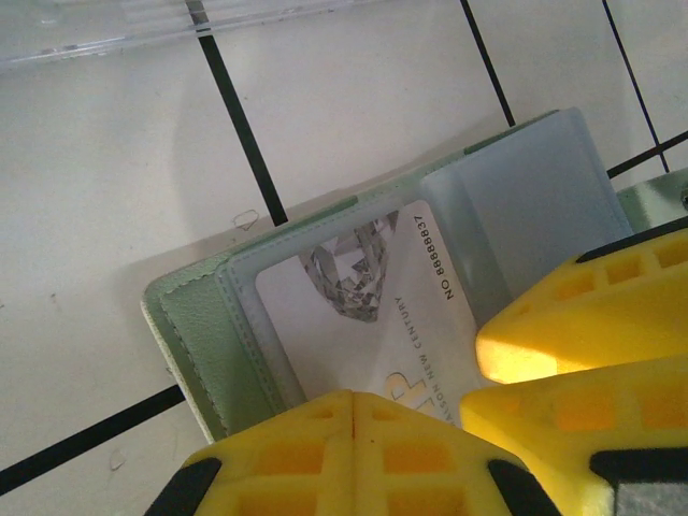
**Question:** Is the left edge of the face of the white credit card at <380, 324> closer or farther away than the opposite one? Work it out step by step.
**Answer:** Normal (right, down, forward): x=0.44, y=-0.18, z=-0.88
Result: Closer.

